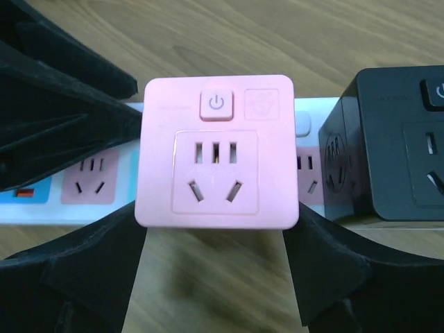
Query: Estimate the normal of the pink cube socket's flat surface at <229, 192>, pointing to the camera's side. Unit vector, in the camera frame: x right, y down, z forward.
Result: x=-0.11, y=-0.22, z=-0.97
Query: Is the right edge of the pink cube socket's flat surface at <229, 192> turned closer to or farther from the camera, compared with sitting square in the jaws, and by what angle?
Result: Closer by 5°.
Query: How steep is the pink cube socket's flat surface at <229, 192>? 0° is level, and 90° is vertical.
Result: 1°.
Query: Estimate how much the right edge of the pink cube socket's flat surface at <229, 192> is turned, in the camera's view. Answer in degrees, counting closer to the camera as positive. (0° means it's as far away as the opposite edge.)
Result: 5
